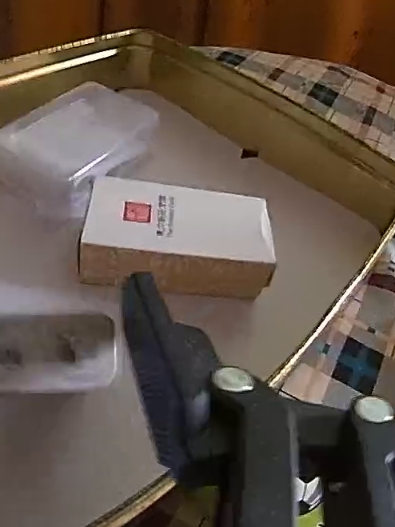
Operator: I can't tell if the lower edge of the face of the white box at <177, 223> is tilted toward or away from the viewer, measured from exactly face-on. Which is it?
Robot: toward
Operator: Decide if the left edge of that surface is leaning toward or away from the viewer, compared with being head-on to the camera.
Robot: toward
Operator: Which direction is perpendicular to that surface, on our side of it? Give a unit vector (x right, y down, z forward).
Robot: (0.19, -0.63, -0.75)
